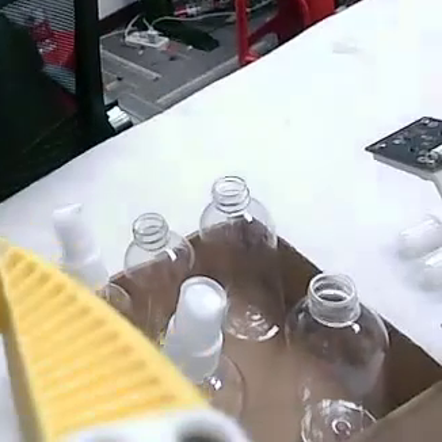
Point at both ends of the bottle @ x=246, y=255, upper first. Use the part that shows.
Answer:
x=227, y=176 and x=266, y=340
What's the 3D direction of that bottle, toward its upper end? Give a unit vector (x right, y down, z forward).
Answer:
(-0.16, -0.73, -0.66)
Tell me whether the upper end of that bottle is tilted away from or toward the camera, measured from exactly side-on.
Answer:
Toward the camera
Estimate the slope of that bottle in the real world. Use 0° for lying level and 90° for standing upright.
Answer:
87 deg
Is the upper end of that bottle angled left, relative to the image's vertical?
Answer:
Yes
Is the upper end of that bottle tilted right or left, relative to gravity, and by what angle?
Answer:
3 deg left
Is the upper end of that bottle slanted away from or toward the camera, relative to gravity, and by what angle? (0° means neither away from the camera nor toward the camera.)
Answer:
0 deg
